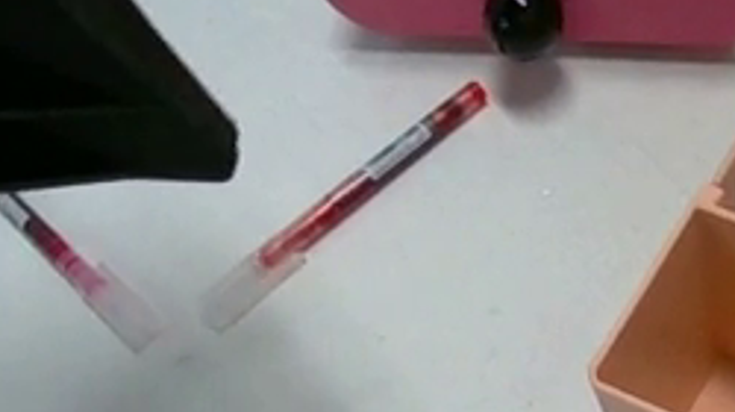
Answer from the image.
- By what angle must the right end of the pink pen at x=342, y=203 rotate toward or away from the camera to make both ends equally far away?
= Turn it toward the camera by 4°
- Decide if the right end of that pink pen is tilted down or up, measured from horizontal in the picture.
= Up
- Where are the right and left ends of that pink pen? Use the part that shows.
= x=482, y=87 and x=202, y=320
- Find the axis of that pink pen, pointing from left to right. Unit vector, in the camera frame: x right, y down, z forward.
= x=0.76, y=-0.64, z=0.09
